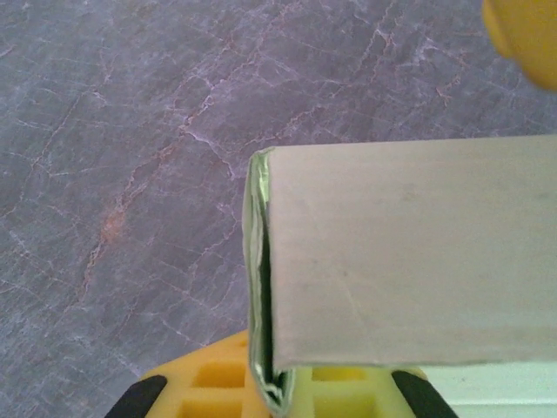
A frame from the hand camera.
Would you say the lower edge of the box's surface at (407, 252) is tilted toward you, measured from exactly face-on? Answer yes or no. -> yes
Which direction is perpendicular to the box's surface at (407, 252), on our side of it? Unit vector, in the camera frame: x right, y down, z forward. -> (0.01, -0.46, -0.89)
